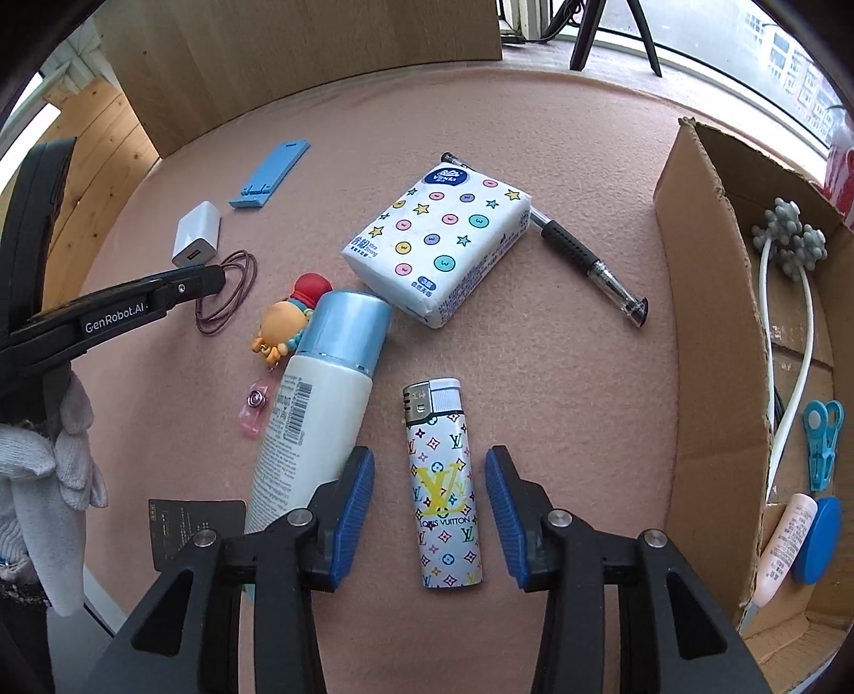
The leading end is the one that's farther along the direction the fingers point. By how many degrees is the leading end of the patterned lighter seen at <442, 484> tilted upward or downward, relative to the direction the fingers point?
57 degrees upward
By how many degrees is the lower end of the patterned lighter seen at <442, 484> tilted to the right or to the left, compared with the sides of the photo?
5 degrees to the right
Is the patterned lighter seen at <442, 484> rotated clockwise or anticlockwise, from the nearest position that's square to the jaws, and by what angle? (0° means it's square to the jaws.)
6 degrees anticlockwise
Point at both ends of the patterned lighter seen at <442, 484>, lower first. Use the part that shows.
<450, 587> and <433, 379>
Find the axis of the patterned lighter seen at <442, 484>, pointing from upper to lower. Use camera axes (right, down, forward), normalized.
[0.08, 0.92, -0.38]
